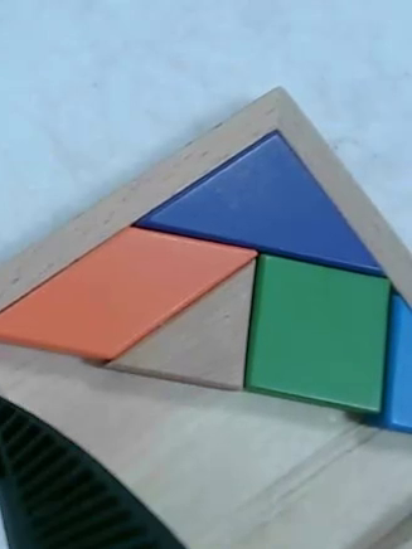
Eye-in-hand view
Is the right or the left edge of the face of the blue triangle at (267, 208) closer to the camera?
the left edge
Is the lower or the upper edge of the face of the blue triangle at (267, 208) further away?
the upper edge
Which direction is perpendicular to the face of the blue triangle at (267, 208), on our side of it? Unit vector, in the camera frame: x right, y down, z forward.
[0.38, -0.24, -0.90]
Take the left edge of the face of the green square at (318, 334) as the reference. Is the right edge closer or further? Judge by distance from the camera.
further
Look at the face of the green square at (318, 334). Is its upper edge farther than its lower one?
yes
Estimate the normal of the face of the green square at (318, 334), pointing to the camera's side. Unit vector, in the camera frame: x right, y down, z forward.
[0.37, -0.23, -0.90]
